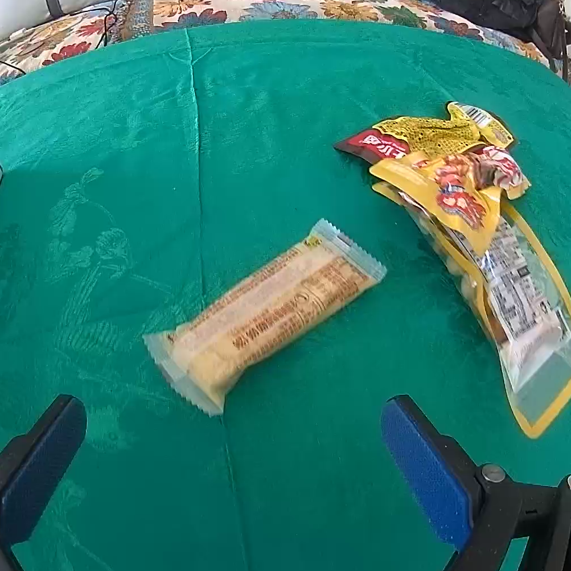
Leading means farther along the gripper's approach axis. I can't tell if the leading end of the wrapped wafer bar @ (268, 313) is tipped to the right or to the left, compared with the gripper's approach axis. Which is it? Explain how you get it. Ends: right (364, 239); left (170, 385)
Axis, left to right (right, down, forward): (0.72, -0.53, 0.44)
Fingers: (-0.16, -0.24, 0.96)
Result: To the right.
